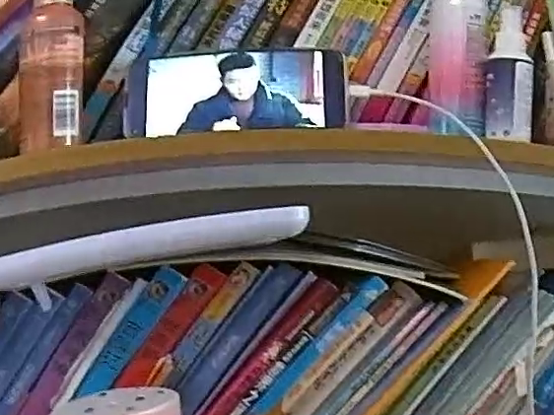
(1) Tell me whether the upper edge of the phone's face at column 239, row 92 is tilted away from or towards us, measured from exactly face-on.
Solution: Away from us.
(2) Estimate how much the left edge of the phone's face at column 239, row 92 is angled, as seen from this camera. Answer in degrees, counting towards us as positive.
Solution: 2
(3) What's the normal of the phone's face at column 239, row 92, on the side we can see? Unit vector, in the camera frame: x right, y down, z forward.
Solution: x=0.07, y=-0.35, z=-0.93
